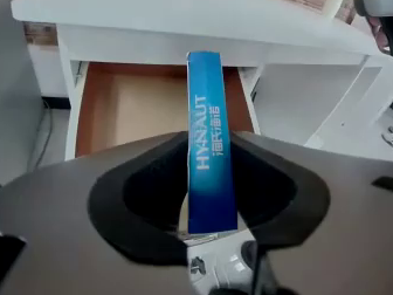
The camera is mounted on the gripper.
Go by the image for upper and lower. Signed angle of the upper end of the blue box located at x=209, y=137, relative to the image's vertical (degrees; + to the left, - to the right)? 4
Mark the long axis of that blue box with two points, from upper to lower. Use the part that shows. x=204, y=52 and x=216, y=232
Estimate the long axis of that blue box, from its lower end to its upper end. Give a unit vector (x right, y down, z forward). (-0.05, -1.00, -0.03)
